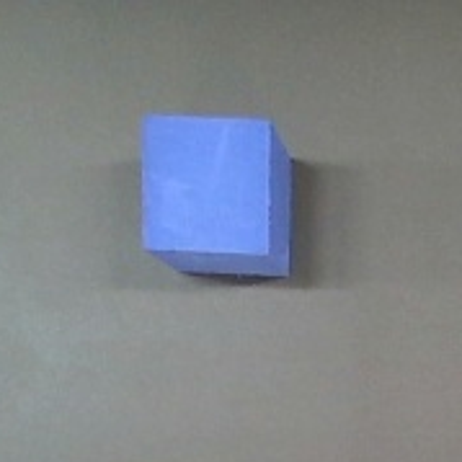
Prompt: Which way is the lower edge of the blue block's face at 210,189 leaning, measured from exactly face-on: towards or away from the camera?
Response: towards

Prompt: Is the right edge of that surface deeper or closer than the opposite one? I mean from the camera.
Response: closer

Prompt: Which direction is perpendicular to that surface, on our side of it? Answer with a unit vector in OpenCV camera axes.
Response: x=-0.19, y=-0.16, z=-0.97

